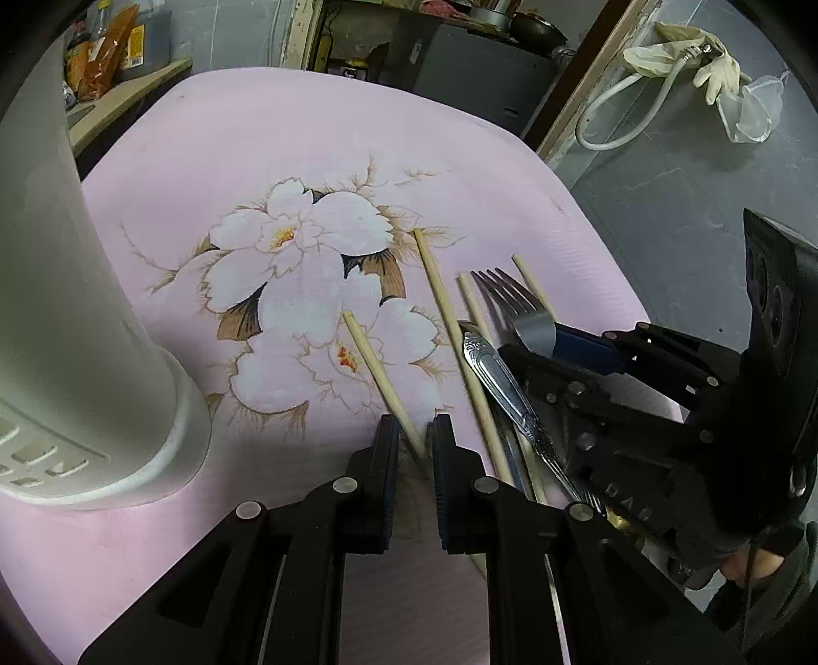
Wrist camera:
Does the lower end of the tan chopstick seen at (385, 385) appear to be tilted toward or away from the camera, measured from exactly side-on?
Toward the camera.
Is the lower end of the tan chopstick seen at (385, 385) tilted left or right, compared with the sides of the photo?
Right.
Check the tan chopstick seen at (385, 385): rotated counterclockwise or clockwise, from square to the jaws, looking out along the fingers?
Counterclockwise.
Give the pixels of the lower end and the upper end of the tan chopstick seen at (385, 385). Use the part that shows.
(426, 459) and (345, 310)
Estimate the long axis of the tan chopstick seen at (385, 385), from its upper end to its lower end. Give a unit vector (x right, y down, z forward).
[0.48, 0.83, -0.28]
